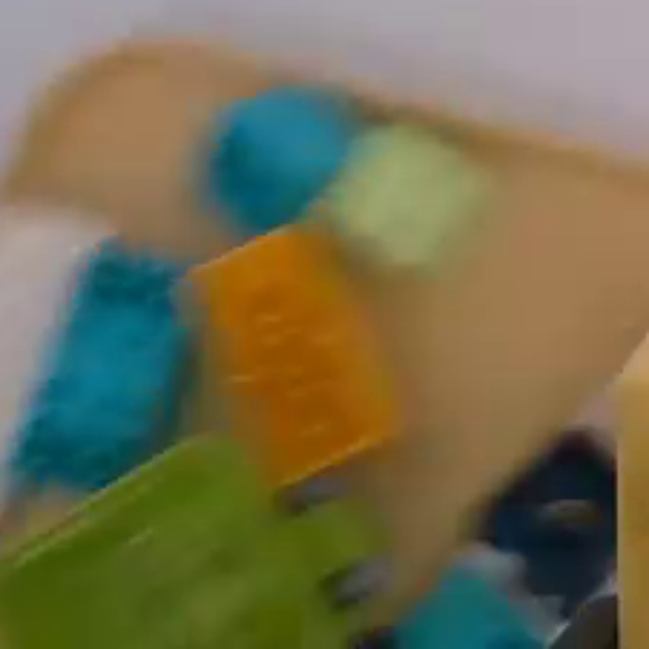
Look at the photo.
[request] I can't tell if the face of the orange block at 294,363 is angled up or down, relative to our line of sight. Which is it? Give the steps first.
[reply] Normal (right, down, forward): (-0.40, -0.17, -0.90)
Result: Up.
